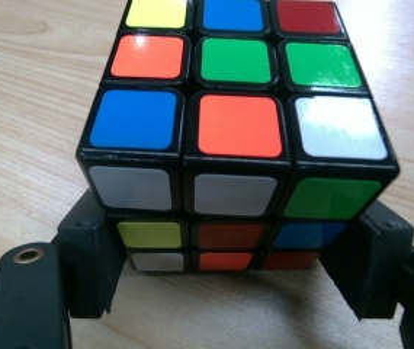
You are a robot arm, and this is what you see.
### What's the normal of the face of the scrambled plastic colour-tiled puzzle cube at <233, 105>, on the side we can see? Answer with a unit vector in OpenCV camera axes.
(0.05, -0.48, -0.88)

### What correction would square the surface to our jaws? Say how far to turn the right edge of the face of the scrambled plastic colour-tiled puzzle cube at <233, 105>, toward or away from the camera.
0 degrees

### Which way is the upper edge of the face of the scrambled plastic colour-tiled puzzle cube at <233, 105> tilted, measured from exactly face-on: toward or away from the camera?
away

